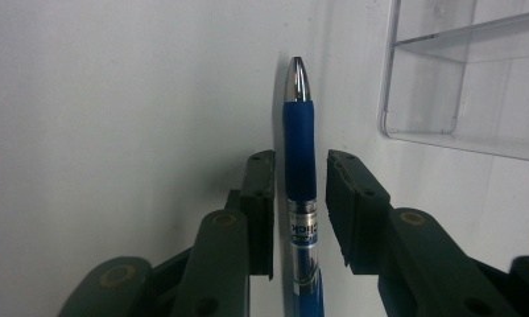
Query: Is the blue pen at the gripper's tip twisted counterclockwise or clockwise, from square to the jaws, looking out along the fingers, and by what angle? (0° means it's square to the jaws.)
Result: 4 degrees counterclockwise
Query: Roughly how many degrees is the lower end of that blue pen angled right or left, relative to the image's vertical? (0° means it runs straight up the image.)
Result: 3 degrees right
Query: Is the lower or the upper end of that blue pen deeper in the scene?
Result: lower
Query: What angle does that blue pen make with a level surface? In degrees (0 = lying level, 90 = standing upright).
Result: 5 degrees
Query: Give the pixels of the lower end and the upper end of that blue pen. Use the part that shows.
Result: x=307, y=316 and x=294, y=57
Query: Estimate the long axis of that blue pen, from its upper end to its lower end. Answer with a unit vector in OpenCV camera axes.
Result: (0.07, 0.99, 0.12)
